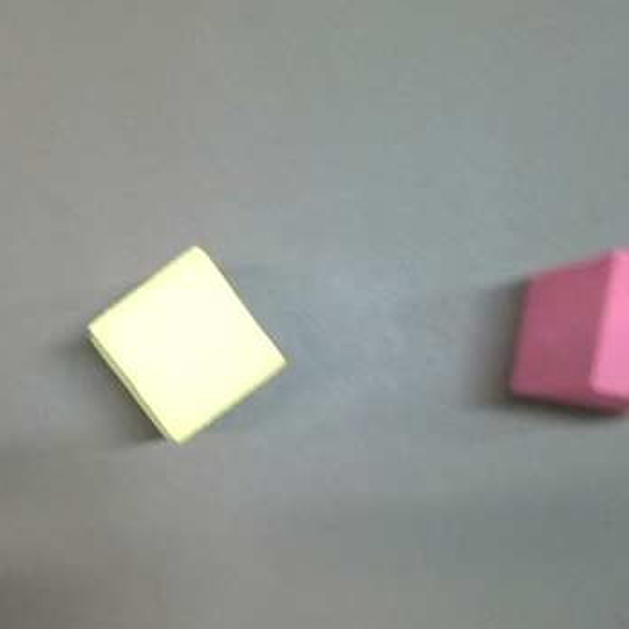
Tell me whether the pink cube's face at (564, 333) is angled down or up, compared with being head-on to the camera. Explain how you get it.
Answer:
Normal (right, down, forward): x=-0.95, y=-0.18, z=-0.27
Result: up
